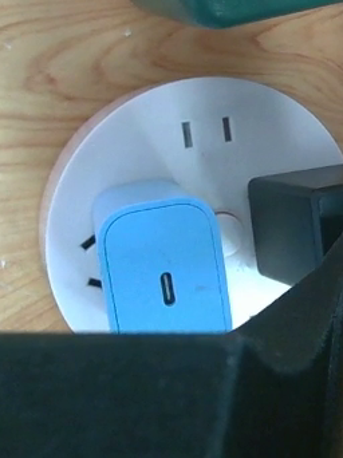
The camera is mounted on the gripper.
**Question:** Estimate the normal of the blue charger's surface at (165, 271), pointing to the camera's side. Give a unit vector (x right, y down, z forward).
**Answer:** [0.18, 0.17, -0.97]

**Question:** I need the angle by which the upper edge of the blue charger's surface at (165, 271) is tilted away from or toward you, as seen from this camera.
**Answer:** Toward by 14 degrees.

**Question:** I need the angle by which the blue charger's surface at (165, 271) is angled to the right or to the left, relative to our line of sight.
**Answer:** Right by 11 degrees.

